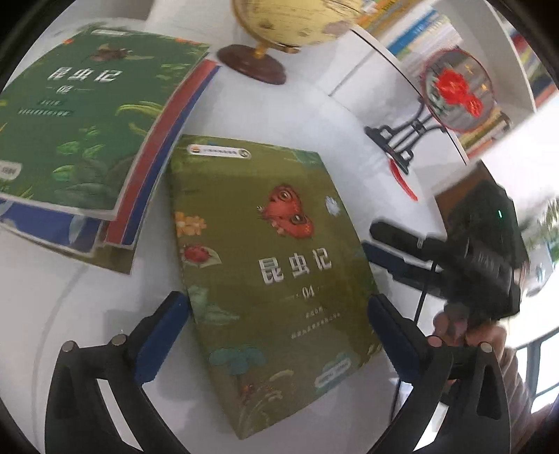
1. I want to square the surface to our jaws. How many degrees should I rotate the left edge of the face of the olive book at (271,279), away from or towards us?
Turn it 28 degrees away from us.
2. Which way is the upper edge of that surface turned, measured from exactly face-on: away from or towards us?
Away.
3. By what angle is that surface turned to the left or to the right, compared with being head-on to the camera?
29 degrees right.
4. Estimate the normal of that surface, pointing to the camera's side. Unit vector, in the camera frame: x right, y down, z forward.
[0.50, -0.42, -0.76]
